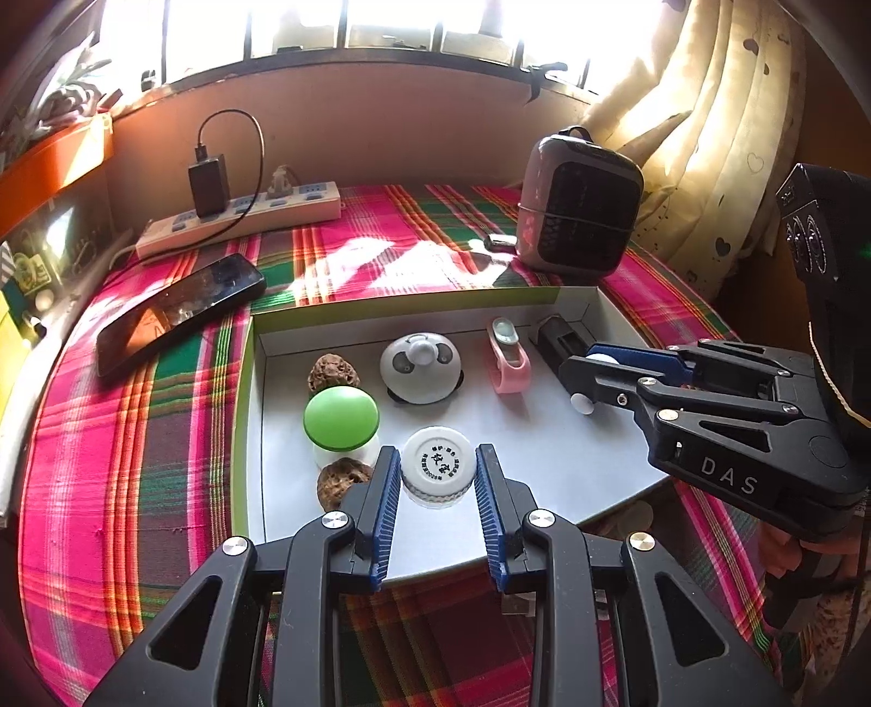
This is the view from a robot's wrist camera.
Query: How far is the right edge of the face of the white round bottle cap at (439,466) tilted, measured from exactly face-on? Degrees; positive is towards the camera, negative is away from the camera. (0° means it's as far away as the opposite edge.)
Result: -5
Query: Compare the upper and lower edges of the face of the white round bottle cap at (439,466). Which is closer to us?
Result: the lower edge
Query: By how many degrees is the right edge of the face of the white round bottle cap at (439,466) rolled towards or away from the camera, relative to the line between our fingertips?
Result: away from the camera by 3 degrees
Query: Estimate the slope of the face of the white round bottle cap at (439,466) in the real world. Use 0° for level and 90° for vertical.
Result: 5 degrees
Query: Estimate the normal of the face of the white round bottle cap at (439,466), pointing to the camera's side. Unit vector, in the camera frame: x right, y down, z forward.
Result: [0.07, -0.65, -0.76]
